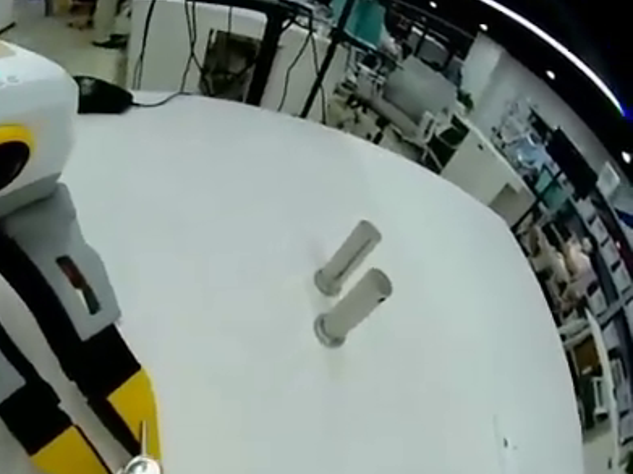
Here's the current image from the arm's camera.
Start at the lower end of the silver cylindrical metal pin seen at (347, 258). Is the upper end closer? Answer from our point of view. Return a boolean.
True
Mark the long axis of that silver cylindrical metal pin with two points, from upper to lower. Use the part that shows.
(374, 226) and (320, 289)
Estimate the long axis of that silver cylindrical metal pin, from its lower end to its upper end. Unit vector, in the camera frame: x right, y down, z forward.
(0.51, -0.67, -0.55)
